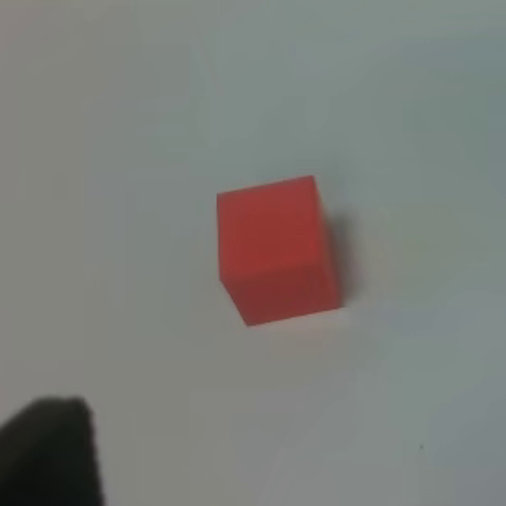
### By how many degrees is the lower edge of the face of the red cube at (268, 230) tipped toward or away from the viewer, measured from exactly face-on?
29 degrees toward the viewer

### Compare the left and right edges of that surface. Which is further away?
The left edge

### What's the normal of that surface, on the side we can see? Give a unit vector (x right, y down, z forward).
x=-0.23, y=-0.46, z=-0.86

